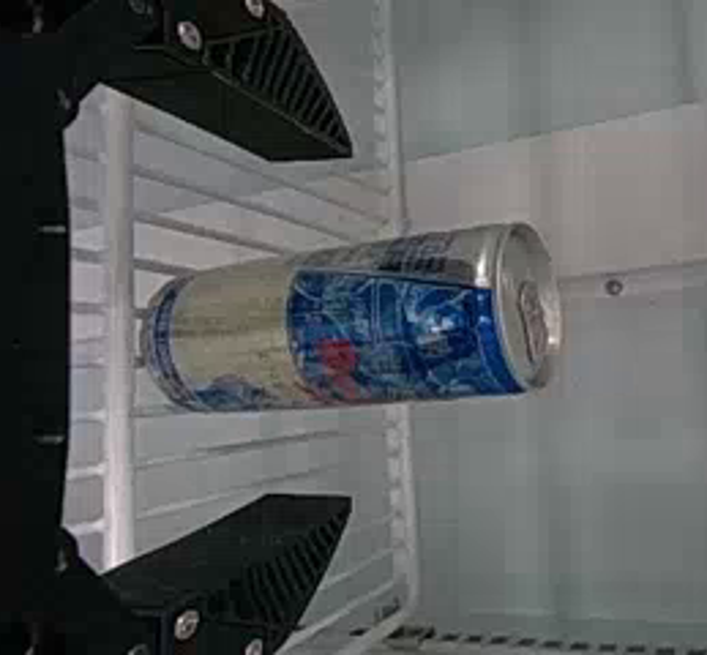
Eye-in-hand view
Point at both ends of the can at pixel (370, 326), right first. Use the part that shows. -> (558, 302) and (142, 355)
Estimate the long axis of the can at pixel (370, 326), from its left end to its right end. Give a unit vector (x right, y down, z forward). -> [0.81, -0.11, -0.58]
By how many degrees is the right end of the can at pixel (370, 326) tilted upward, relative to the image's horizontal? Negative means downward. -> 7
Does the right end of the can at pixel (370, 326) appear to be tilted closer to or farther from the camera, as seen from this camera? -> Closer.
